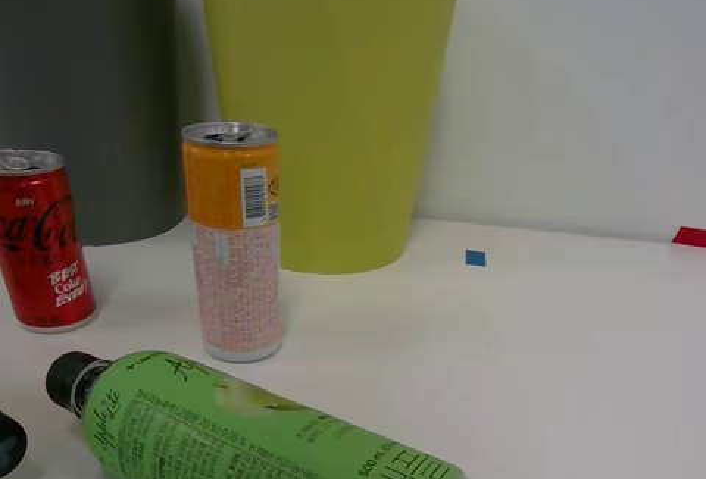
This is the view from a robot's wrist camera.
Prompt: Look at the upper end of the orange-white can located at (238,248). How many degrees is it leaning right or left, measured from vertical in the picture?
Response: 4 deg left

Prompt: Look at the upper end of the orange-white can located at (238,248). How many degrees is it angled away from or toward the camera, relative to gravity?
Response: 1 deg toward

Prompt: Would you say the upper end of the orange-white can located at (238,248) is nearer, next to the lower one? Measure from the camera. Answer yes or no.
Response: Yes

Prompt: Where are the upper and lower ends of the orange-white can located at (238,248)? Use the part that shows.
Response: (230,122) and (245,361)

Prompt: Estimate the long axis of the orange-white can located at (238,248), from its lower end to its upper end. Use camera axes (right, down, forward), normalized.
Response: [0.06, -0.93, -0.36]

